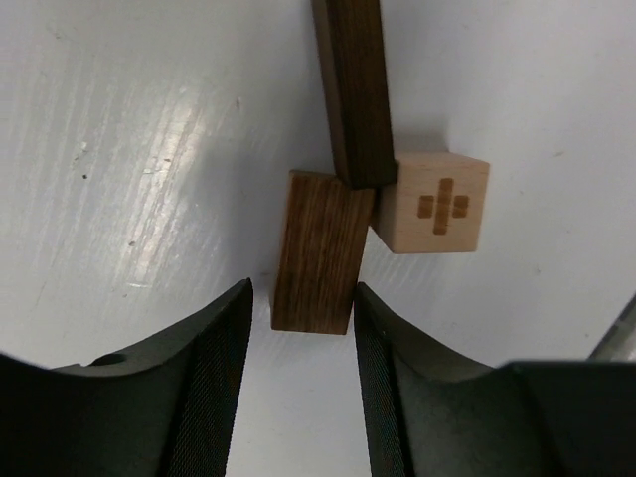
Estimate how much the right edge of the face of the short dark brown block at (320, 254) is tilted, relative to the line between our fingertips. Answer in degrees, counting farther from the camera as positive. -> 7
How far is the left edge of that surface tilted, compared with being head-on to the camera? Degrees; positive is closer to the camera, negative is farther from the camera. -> 7
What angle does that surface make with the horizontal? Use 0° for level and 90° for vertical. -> 3°
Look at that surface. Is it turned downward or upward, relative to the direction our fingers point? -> Up
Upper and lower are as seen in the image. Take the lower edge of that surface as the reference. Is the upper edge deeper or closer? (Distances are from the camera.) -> Closer
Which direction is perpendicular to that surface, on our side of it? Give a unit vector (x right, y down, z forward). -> [0.12, 0.27, -0.95]
